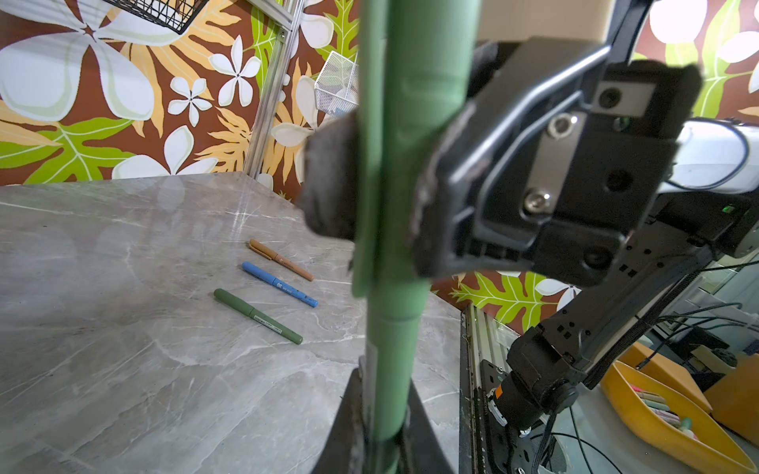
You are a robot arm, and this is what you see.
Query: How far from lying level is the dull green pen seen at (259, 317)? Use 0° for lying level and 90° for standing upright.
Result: 1 deg.
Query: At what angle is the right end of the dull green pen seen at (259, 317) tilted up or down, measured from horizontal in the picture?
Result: 30 deg down.
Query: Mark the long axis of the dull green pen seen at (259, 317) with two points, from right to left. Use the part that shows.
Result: (301, 341) and (214, 290)
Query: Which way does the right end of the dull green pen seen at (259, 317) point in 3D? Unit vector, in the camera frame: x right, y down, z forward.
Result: [0.88, 0.47, -0.01]
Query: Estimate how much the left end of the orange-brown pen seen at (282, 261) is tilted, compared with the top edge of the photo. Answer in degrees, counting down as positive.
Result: -29
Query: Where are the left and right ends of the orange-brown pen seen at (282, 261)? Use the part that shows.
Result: (248, 242) and (313, 278)
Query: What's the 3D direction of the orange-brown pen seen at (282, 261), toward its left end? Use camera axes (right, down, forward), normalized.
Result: [-0.88, -0.47, -0.03]
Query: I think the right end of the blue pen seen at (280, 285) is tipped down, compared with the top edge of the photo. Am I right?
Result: Yes.
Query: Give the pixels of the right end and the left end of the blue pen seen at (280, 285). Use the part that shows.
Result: (317, 305) and (242, 264)
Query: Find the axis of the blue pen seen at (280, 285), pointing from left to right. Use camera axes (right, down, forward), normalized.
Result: [0.88, 0.47, 0.05]
